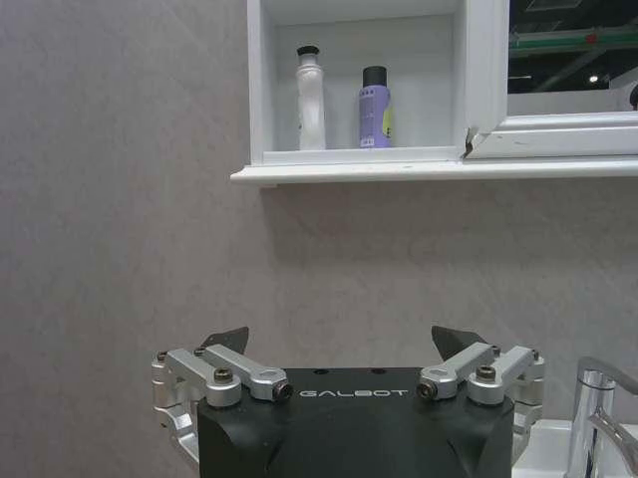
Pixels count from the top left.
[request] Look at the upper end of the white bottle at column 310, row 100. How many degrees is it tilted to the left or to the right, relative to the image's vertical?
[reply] left by 2 degrees
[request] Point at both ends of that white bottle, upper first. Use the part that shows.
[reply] column 309, row 46 and column 312, row 150
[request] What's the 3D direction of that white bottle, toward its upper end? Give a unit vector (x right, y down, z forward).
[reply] (-0.03, -1.00, -0.07)
